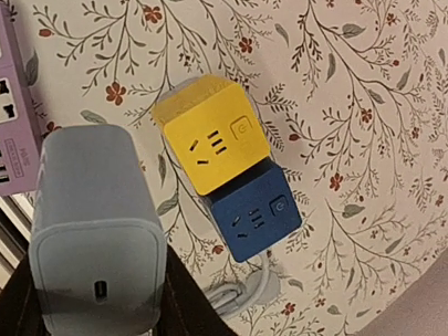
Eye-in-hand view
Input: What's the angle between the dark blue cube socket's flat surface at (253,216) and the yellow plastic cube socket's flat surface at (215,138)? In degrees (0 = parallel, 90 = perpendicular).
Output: 1 degree
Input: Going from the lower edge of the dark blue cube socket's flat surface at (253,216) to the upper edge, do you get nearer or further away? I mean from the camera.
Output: nearer
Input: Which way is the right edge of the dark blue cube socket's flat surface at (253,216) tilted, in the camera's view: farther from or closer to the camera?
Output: farther
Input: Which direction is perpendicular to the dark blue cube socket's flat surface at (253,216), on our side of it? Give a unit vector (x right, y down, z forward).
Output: x=0.31, y=0.30, z=-0.90
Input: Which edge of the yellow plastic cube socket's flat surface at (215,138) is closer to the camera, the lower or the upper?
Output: upper
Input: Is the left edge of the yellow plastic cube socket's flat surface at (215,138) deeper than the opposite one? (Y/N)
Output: N
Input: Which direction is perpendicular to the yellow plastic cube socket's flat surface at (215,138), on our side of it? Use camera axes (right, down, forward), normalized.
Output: x=0.32, y=0.32, z=-0.89
